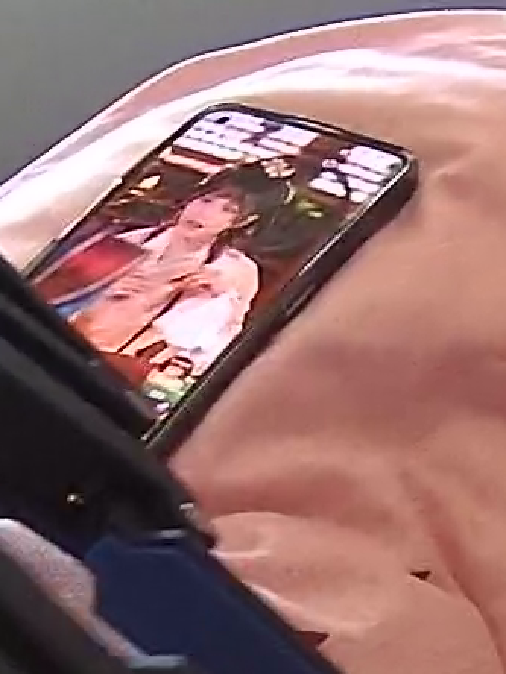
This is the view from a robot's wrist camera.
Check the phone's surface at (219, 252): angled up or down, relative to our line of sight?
Up.
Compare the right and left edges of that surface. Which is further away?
Left.
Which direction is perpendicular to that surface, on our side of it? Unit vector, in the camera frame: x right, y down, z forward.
(-0.16, -0.67, -0.73)
